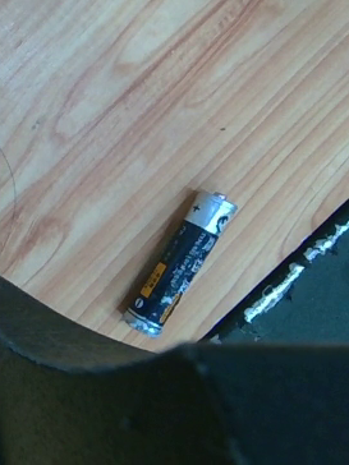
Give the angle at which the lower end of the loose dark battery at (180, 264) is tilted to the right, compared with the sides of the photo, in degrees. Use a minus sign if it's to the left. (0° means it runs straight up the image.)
-32
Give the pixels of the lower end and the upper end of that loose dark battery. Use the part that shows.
(138, 331) and (223, 195)
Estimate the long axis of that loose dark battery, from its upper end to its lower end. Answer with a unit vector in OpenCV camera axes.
(-0.49, 0.87, -0.02)
